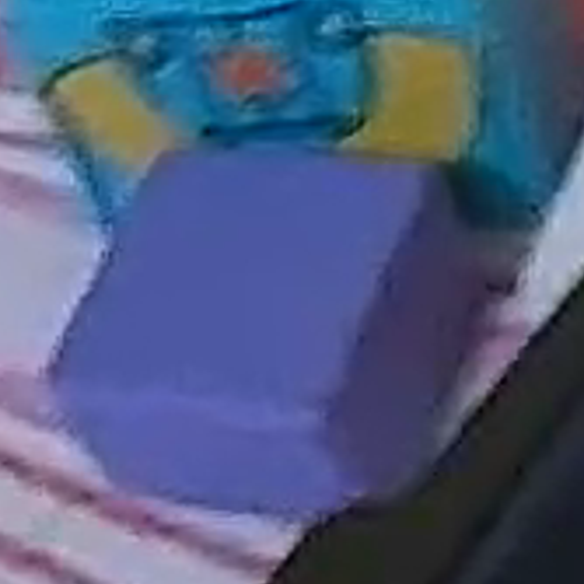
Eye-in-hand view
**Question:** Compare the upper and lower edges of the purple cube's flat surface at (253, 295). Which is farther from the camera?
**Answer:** Upper.

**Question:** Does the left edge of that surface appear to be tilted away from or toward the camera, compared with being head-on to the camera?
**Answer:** Away.

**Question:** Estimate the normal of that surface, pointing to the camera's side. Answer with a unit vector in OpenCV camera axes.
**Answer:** x=-0.37, y=-0.67, z=-0.65

